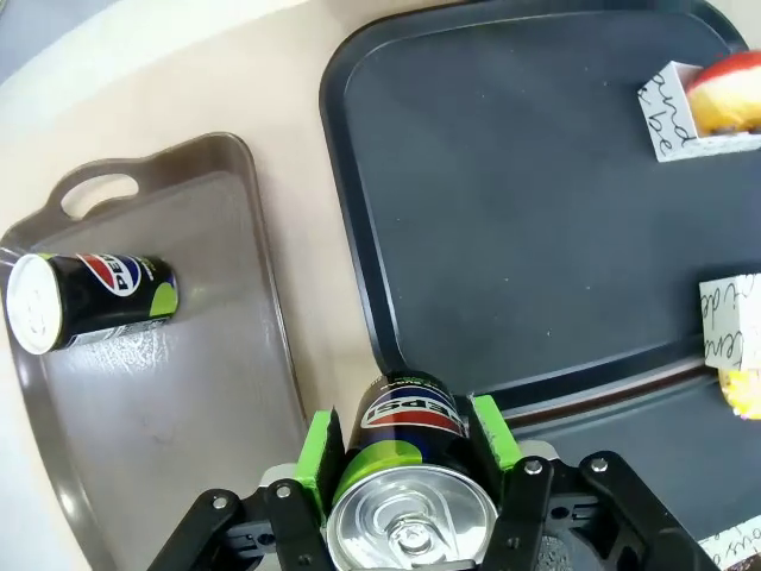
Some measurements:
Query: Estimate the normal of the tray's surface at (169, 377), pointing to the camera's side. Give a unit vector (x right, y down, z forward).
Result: (-0.12, 0.06, -0.99)
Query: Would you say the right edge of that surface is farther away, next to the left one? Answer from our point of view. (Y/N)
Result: N
